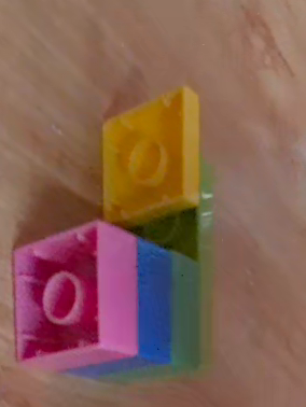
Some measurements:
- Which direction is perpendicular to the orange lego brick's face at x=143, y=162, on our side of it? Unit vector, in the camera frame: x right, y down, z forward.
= (-0.44, -0.27, -0.86)
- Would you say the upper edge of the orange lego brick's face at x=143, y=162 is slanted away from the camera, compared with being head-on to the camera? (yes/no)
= Yes.
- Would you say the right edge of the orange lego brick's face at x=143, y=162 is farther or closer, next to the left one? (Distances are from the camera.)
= Closer.
